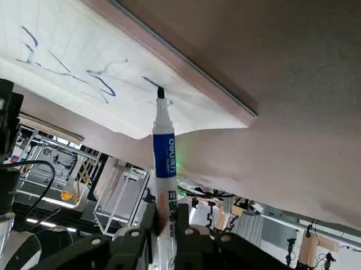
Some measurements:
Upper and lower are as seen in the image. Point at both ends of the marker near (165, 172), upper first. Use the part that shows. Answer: (161, 86) and (169, 269)
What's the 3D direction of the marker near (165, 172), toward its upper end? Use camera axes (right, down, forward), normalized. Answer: [-0.03, -0.99, -0.15]
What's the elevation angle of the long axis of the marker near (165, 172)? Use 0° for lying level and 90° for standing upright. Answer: 58 deg
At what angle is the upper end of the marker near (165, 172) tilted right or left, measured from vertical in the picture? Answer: 2 deg left
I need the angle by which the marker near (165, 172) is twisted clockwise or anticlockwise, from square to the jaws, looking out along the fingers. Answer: 1 deg anticlockwise
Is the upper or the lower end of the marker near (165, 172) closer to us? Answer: The upper end
